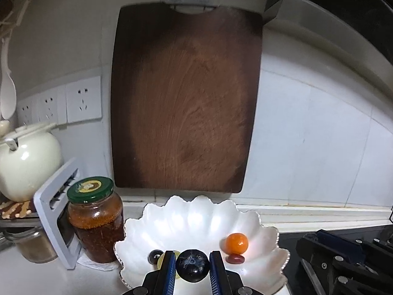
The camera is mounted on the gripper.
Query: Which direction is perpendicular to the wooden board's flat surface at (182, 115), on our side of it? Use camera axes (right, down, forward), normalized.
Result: (0.06, 0.24, -0.97)
